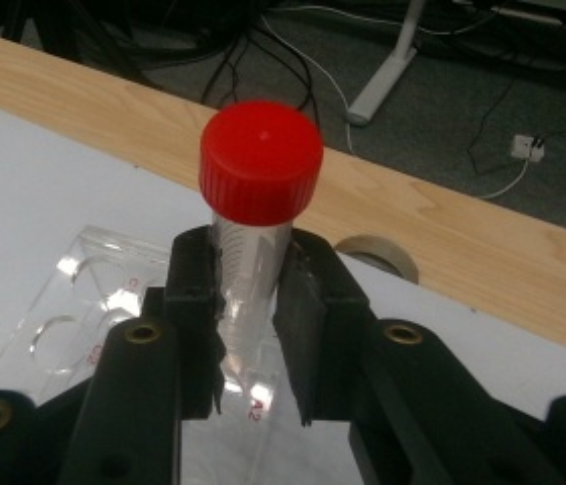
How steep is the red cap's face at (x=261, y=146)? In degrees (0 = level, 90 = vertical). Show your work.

Normal (right, down, forward): x=0.17, y=-0.53, z=-0.83
Up: x=0.11, y=-0.60, z=-0.79
Result: 6°.

